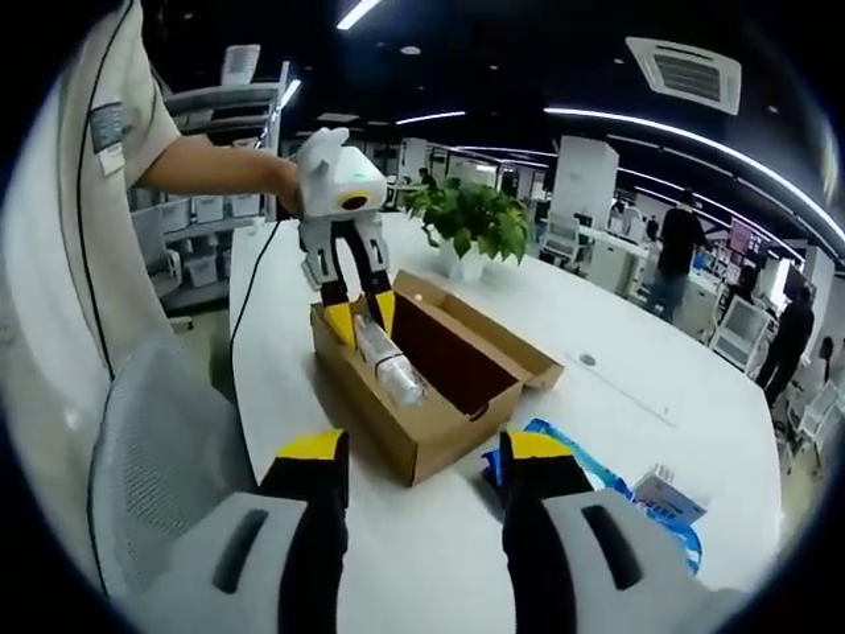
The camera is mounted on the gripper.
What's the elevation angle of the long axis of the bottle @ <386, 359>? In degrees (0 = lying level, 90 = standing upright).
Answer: 3 deg
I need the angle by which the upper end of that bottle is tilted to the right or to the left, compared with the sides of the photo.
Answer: 35 deg left
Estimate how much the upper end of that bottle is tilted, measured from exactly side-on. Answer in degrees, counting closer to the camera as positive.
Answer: -44
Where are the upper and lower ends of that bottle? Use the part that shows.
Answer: <356, 315> and <418, 403>
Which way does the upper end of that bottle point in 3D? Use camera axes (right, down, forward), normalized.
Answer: [-0.51, -0.50, 0.70]
